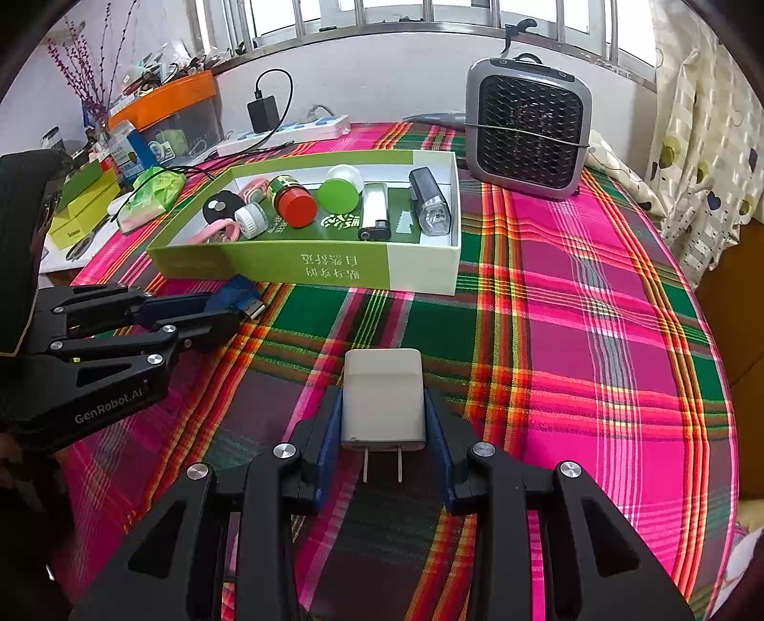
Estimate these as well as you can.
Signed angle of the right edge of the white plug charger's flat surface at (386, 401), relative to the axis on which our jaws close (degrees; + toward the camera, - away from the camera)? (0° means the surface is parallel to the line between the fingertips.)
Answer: 3
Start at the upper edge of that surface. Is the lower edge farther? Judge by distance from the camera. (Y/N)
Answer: N
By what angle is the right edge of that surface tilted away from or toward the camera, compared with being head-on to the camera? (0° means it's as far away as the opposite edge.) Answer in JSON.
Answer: {"direction": "toward", "degrees": 1}
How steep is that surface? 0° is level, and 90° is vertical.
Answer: 4°.
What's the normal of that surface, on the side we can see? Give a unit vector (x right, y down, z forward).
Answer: x=-0.04, y=-0.60, z=-0.80
